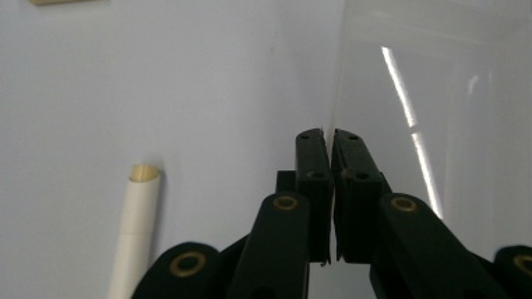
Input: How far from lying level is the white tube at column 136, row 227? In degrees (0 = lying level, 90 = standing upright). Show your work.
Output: Ends: upper column 146, row 164; lower column 125, row 298
Axis, lower to upper (right, down, forward): [0.08, -0.99, 0.12]
Up: [0.03, -0.20, -0.98]
Result: 5°
